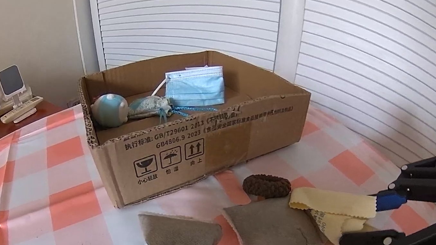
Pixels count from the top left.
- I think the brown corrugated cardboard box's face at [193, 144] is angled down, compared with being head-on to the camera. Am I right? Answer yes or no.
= Yes.
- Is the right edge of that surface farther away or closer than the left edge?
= Farther away.
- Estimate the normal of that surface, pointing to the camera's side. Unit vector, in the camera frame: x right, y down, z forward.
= x=0.54, y=0.44, z=-0.72
